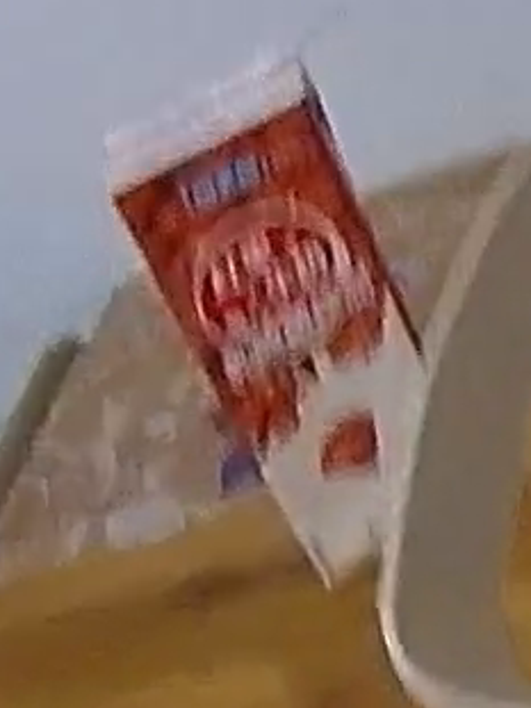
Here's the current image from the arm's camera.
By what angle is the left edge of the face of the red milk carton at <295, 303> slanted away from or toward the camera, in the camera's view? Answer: 5° toward the camera.
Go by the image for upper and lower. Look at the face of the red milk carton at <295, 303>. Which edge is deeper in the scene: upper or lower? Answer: The lower edge.
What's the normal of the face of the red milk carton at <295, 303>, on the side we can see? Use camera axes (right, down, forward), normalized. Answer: [0.07, 0.44, -0.90]
